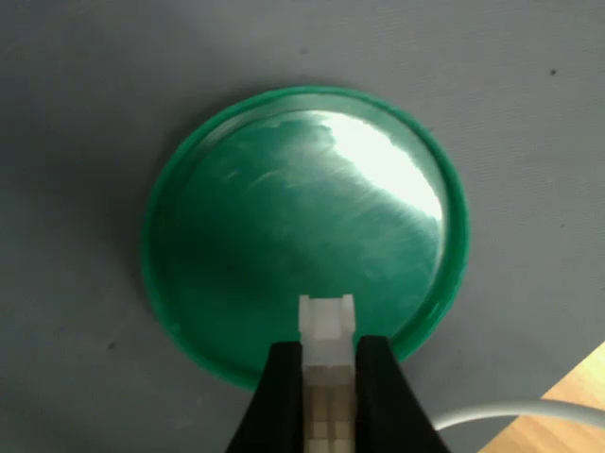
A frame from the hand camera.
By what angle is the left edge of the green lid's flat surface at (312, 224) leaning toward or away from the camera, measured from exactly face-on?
Toward by 6 degrees.
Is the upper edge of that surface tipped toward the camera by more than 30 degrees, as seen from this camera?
No.
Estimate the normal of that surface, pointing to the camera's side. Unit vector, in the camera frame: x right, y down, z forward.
(0.09, 0.31, -0.95)
